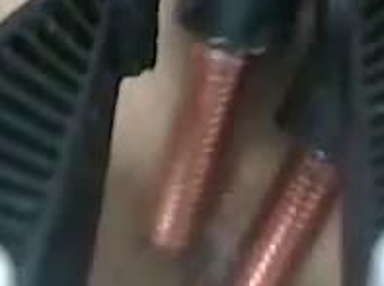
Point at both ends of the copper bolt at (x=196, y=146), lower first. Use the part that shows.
(x=172, y=253) and (x=219, y=47)
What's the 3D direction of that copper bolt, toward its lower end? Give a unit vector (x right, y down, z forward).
(-0.22, 0.94, 0.25)
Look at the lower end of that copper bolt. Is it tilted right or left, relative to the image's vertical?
Left
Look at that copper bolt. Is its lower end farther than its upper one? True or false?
True
